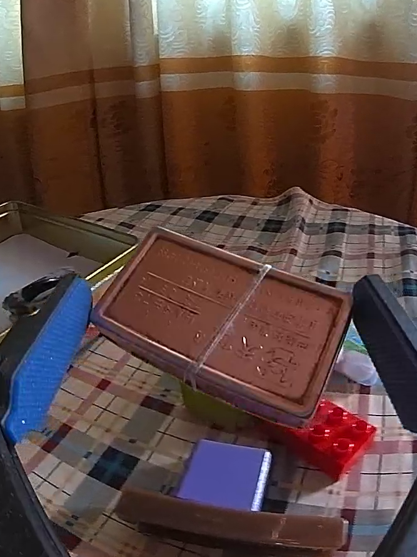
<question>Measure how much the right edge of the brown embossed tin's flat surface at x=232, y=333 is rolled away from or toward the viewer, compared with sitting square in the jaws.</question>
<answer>Toward by 4 degrees</answer>
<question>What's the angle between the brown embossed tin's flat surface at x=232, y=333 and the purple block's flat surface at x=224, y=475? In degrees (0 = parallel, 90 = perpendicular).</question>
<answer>27 degrees</answer>
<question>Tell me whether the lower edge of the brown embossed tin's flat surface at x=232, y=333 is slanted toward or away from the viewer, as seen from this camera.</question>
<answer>Toward</answer>
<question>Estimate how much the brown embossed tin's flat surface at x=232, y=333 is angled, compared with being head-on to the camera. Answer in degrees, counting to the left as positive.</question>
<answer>2</answer>
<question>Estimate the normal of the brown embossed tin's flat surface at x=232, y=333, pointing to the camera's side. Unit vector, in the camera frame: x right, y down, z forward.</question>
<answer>(-0.09, -0.52, -0.85)</answer>
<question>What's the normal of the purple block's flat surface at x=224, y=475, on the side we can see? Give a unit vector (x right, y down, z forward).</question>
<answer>(0.01, -0.85, -0.53)</answer>
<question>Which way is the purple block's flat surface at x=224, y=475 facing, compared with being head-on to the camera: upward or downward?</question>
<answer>Up</answer>
